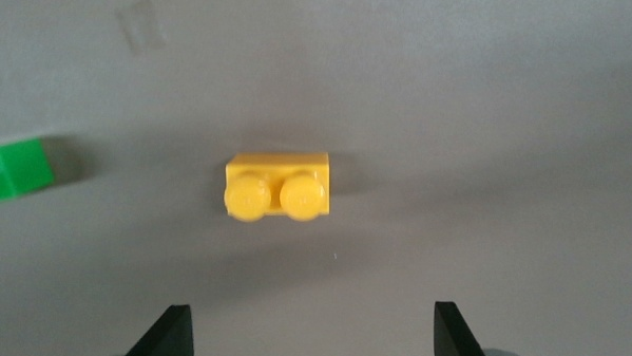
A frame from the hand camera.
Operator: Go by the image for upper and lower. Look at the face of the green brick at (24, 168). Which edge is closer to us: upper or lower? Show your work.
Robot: Normal (right, down, forward): x=0.97, y=-0.23, z=-0.04
Result: the lower edge
